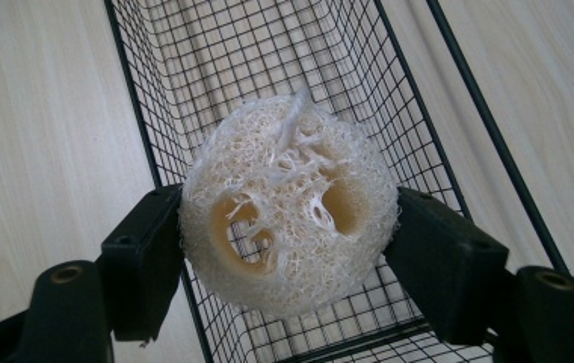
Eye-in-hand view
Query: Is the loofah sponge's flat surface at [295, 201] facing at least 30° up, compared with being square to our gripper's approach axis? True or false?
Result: false
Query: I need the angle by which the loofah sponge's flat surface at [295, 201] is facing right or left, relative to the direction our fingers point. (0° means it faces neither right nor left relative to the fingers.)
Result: 5° right
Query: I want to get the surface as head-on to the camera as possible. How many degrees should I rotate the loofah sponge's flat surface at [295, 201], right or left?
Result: turn it 12° left
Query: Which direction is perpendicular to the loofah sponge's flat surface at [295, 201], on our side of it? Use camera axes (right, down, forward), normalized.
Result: x=0.19, y=-0.03, z=-0.98
